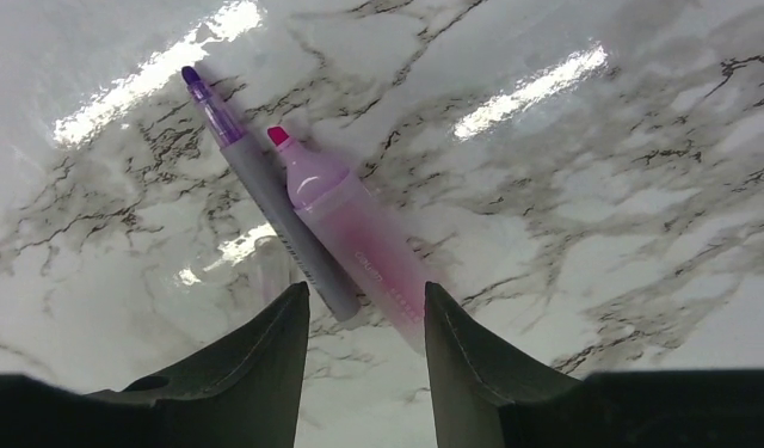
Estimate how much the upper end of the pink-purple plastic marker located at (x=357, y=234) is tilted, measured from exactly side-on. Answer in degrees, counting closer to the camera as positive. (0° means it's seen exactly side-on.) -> 22
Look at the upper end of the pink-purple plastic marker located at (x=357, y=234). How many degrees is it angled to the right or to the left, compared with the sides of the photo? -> to the left by 36°
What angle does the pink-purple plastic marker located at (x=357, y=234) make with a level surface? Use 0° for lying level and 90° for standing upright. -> 0°
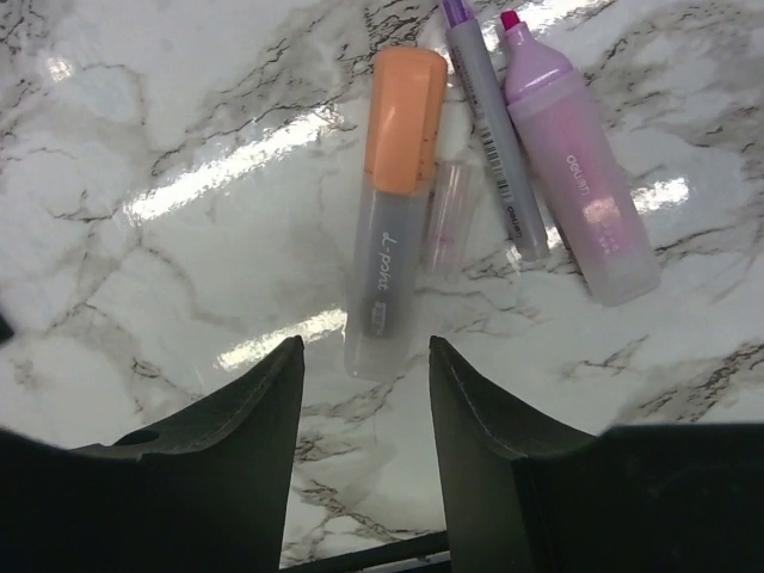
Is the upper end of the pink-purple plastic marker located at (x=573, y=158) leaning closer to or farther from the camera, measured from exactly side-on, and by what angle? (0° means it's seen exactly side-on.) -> closer to the camera by 8°
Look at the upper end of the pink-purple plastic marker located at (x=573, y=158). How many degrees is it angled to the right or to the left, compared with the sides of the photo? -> to the left by 23°
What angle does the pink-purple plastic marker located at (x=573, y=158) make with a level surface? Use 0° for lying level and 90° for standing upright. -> 2°
